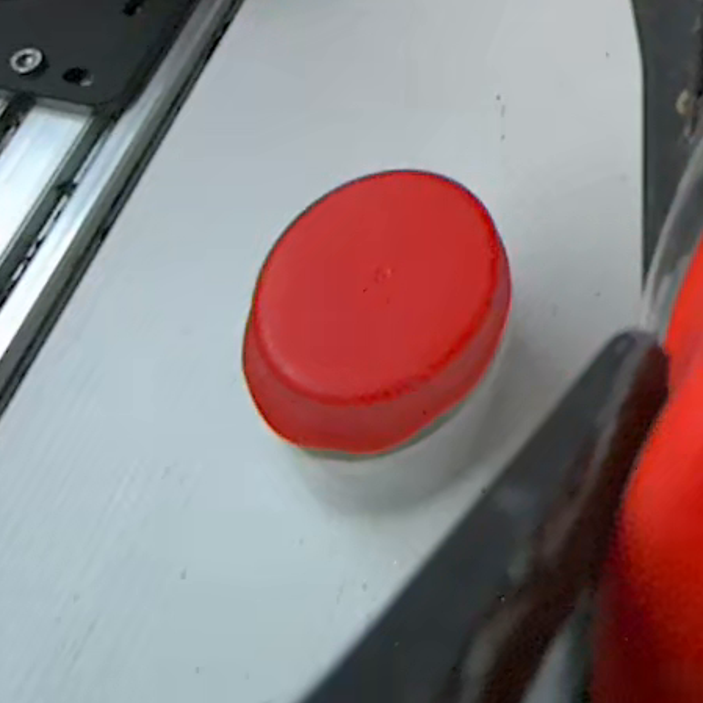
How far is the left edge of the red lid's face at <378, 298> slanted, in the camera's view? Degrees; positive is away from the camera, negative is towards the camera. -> 3
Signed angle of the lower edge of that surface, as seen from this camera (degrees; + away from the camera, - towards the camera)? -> -17
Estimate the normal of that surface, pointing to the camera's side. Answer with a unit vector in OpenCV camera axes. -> [-0.07, -0.26, -0.96]
